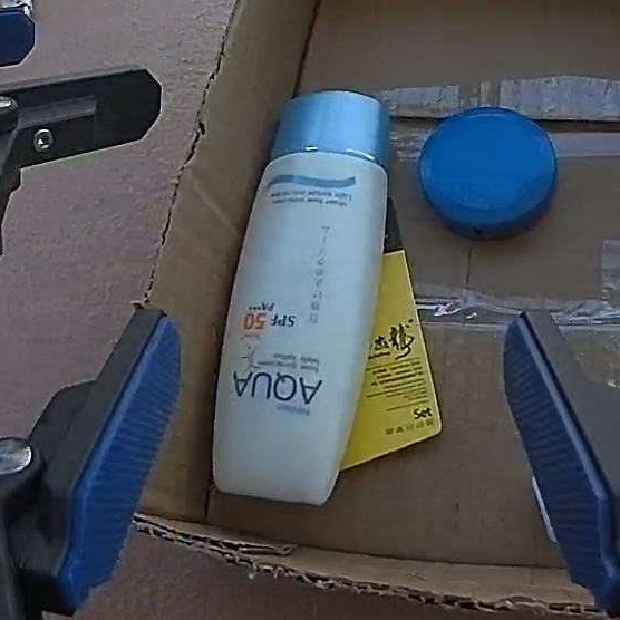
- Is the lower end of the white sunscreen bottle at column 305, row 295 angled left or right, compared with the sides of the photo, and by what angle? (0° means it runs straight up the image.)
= left by 9 degrees
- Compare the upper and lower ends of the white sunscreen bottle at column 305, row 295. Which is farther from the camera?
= the upper end
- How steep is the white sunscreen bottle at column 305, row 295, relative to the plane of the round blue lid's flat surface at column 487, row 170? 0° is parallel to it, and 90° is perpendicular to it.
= 1 degree
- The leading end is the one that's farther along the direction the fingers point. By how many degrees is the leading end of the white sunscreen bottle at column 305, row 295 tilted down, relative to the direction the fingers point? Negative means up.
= -42
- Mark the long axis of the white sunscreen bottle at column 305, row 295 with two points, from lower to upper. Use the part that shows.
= column 274, row 500 and column 337, row 89
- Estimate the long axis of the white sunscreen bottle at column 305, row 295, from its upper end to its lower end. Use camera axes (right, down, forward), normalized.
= [-0.14, 0.94, -0.32]
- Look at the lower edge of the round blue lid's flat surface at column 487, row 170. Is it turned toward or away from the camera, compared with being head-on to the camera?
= toward the camera
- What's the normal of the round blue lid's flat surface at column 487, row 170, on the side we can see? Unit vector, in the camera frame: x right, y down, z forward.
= [-0.25, -0.33, -0.91]
